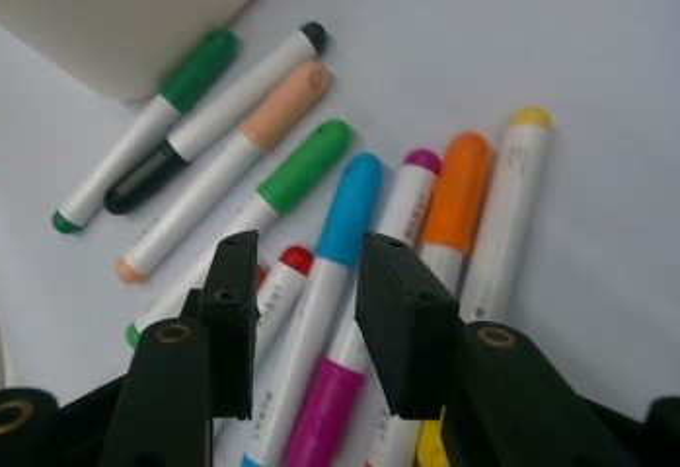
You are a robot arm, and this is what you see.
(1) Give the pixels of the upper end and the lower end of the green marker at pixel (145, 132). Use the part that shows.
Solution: (233, 34) and (58, 231)
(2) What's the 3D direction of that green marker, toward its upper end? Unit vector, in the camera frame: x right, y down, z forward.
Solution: x=0.69, y=-0.72, z=0.04
